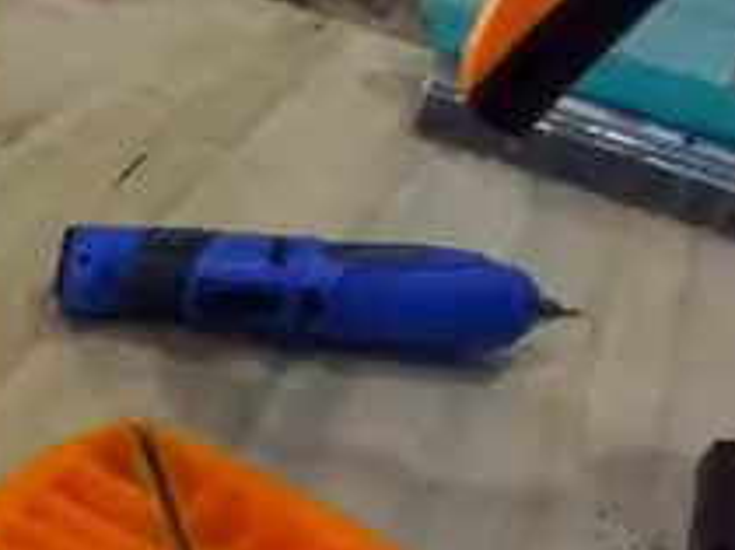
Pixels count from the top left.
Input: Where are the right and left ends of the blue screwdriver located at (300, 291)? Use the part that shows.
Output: (574, 321) and (58, 265)
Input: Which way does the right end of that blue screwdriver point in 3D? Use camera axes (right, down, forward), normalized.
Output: (0.92, 0.13, 0.38)
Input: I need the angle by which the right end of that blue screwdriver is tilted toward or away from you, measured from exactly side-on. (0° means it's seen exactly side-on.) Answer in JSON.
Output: {"direction": "away", "degrees": 21}
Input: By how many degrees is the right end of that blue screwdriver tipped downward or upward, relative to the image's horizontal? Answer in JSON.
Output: {"direction": "down", "degrees": 6}
